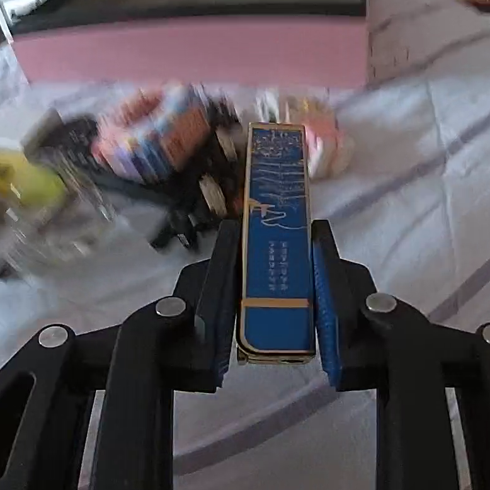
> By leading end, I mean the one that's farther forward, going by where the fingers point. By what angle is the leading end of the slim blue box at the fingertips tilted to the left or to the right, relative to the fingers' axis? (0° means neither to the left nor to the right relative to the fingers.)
1 deg right
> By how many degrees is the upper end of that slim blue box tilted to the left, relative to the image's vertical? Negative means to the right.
0
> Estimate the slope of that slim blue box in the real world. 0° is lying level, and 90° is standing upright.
3 deg
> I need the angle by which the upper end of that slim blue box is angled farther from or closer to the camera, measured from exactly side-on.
33 deg farther
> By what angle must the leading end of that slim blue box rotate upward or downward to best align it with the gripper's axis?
Turn it 30 deg down
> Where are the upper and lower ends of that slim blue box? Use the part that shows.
[277, 123] and [277, 363]
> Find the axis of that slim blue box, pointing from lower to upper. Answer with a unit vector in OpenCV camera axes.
x=0.05, y=-0.87, z=0.49
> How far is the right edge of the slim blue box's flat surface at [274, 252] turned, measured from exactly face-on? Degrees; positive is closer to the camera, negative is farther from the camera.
-3
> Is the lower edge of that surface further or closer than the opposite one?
Closer
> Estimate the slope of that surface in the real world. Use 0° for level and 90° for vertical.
9 deg
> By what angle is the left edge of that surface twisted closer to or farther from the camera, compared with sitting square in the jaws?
2 deg closer
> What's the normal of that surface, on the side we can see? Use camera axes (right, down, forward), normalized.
x=-0.01, y=-0.49, z=-0.87
